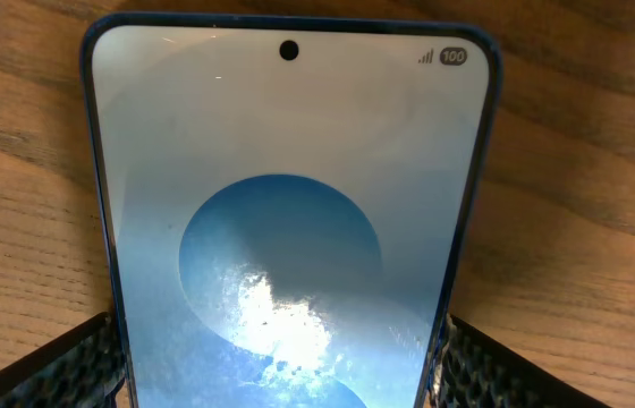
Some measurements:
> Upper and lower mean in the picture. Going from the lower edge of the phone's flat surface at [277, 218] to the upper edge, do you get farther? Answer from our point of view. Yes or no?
No.
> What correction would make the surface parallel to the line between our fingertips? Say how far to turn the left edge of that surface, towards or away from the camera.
Turn it 2° towards the camera.
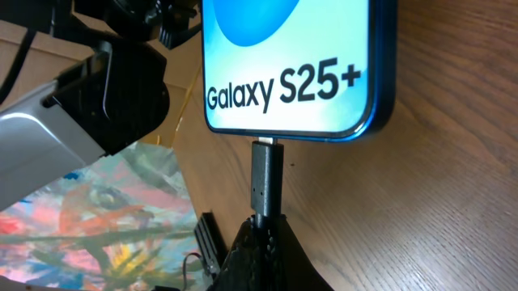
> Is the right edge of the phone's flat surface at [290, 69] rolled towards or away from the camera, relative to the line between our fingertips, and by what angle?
46° towards.
